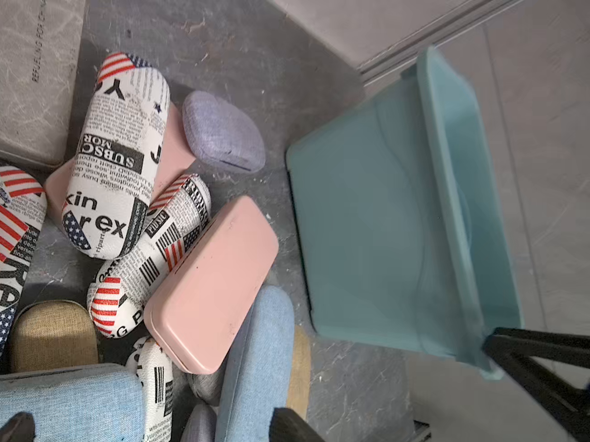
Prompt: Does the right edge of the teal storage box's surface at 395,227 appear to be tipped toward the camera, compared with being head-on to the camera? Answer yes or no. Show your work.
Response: Normal (right, down, forward): x=-0.59, y=0.07, z=-0.81
Result: yes

